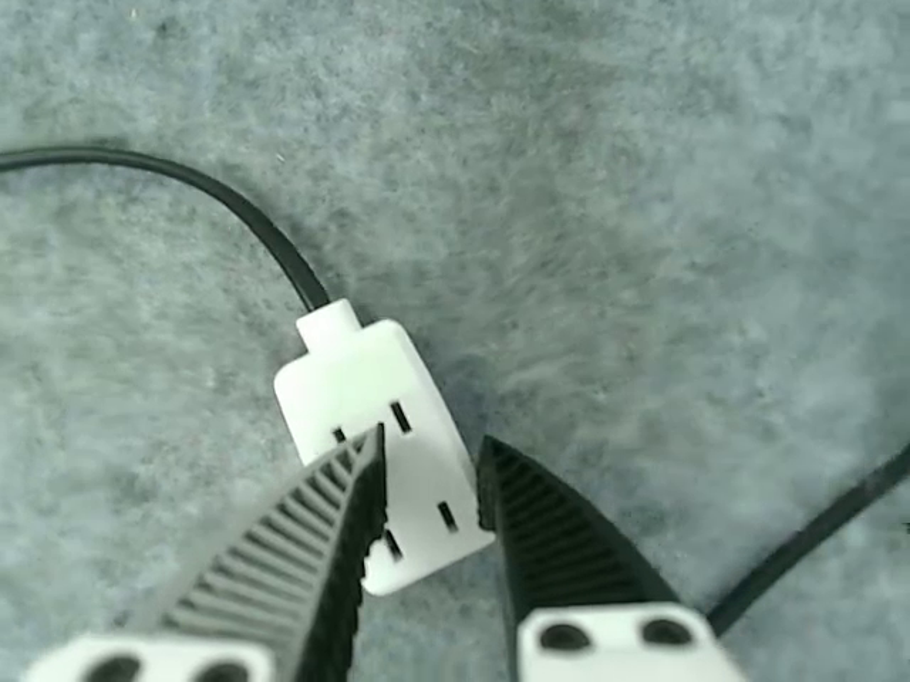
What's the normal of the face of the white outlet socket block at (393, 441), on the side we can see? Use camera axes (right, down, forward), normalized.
x=-0.09, y=-0.05, z=-1.00

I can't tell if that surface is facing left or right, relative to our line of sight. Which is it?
Left

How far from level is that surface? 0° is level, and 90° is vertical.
13 deg

